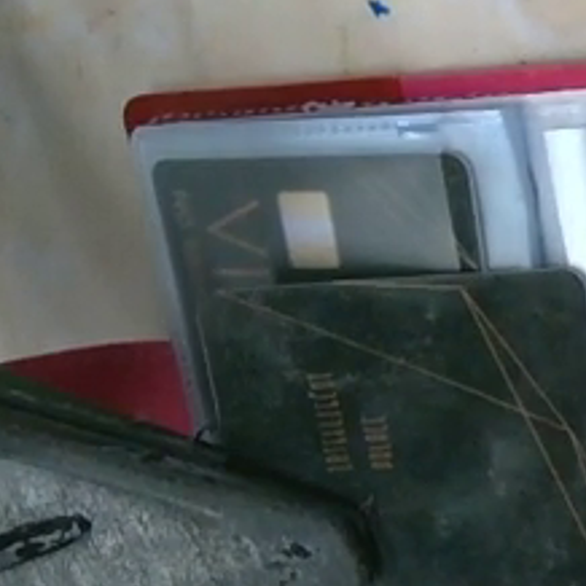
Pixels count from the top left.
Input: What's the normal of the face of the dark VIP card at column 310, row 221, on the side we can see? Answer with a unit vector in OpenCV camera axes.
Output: x=-0.68, y=0.19, z=-0.71
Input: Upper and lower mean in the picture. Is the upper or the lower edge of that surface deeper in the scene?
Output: Lower
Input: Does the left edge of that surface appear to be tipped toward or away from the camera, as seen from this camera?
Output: Away
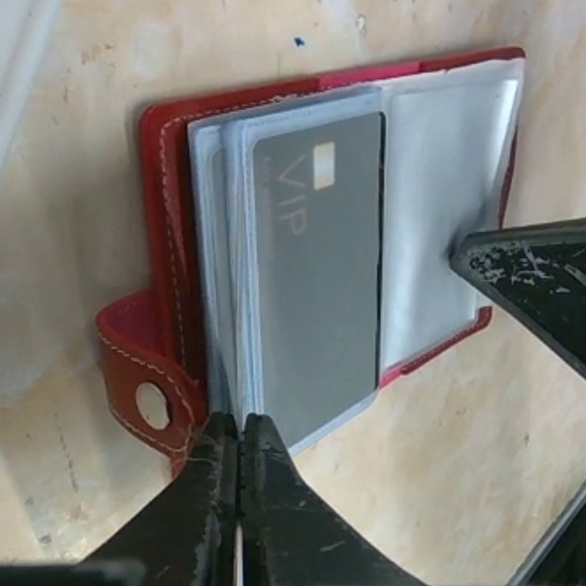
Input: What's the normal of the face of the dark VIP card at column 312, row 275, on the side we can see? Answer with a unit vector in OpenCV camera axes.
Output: x=0.77, y=0.21, z=-0.60
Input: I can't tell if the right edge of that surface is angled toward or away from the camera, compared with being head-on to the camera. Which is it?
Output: Away
